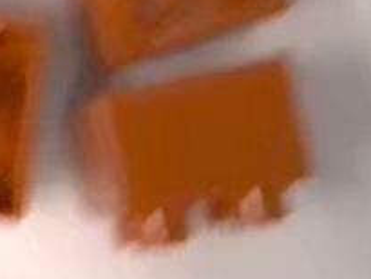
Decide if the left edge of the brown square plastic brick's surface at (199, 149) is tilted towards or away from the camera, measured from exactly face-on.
Towards the camera

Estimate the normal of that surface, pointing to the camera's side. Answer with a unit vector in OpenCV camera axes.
(0.28, -0.01, -0.96)

